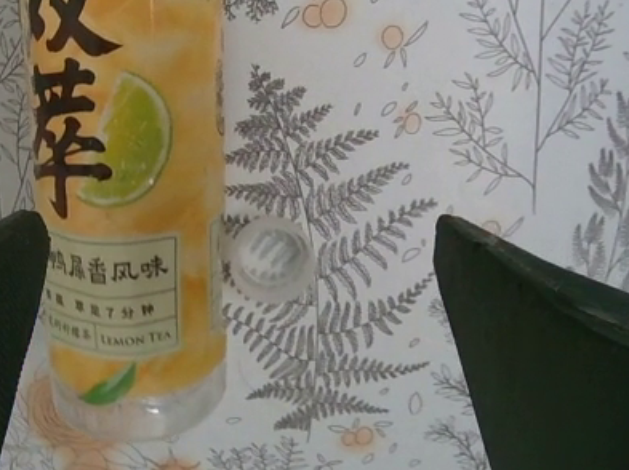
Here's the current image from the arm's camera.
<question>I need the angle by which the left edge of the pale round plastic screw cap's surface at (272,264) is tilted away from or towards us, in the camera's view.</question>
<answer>5 deg towards.</answer>
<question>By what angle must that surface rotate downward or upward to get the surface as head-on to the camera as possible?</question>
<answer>Turn it 24 deg up.</answer>
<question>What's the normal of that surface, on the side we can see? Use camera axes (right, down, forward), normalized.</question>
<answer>x=0.14, y=0.37, z=-0.92</answer>
